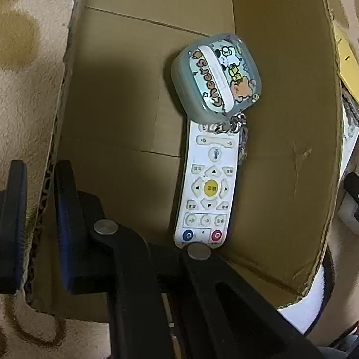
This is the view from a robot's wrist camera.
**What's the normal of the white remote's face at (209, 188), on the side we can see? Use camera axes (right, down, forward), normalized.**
(0.34, 0.05, -0.94)

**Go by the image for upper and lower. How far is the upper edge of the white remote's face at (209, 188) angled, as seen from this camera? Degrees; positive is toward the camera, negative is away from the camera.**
5

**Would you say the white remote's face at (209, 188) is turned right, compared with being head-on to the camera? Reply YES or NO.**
YES

